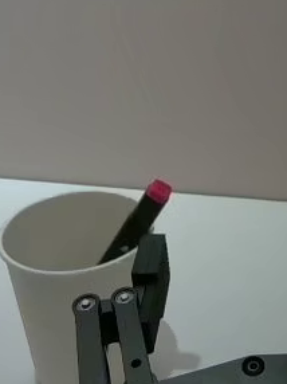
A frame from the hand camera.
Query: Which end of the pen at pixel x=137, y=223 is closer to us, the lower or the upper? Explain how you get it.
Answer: Ends: lower x=105, y=266; upper x=166, y=183
Axis, upper to lower (right, down, forward): x=-0.49, y=0.69, z=0.53
Result: upper
